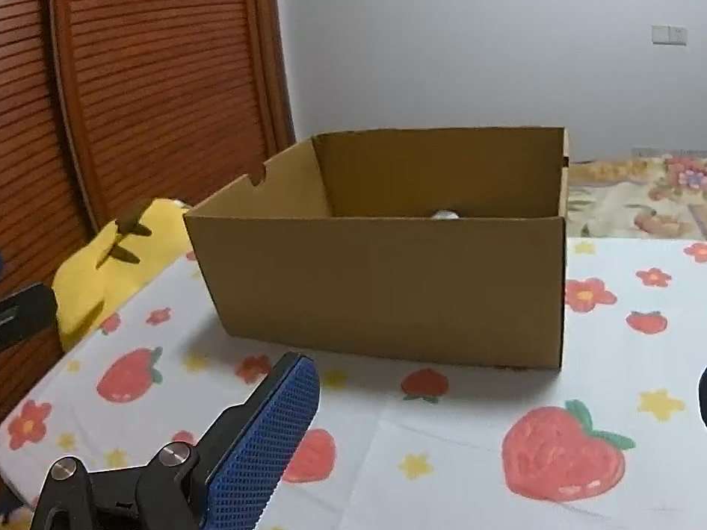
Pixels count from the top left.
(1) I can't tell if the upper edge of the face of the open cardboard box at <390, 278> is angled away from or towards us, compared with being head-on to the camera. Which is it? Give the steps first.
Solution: Normal (right, down, forward): (-0.39, 0.54, -0.75)
Result: towards
